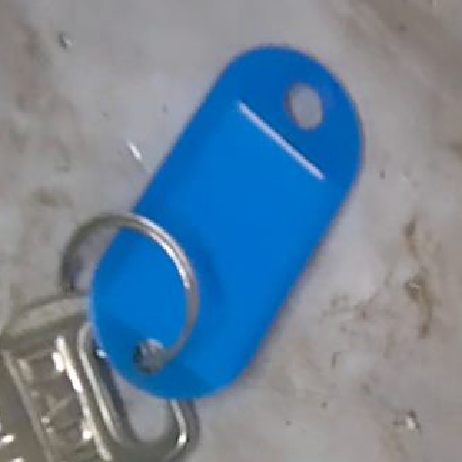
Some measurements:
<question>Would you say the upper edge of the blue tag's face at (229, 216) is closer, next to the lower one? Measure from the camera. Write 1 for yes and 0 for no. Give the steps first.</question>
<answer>Normal (right, down, forward): x=0.24, y=-0.24, z=-0.94
Result: 0</answer>
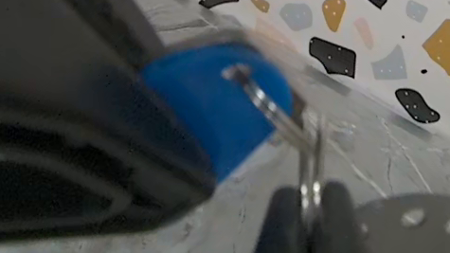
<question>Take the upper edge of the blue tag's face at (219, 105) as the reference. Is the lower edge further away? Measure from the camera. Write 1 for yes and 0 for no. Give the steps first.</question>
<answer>Normal (right, down, forward): x=0.22, y=0.72, z=-0.66
Result: 1</answer>
